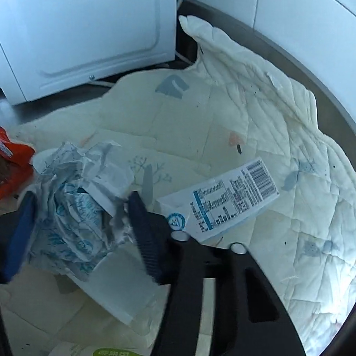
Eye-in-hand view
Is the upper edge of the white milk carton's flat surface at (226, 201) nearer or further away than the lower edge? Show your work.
Normal (right, down, forward): (0.16, -0.45, -0.88)
Result: Further away.

